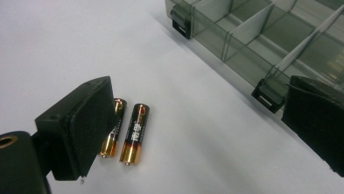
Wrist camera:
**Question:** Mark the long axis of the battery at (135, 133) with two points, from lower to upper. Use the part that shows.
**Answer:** (128, 165) and (142, 104)

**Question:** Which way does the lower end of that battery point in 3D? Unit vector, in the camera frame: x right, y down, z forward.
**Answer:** [-0.15, 0.90, -0.42]

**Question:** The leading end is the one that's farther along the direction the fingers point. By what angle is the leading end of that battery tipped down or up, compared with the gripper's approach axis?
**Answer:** up by 44 degrees

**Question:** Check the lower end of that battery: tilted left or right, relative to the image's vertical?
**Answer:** left

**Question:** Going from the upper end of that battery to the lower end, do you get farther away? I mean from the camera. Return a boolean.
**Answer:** false

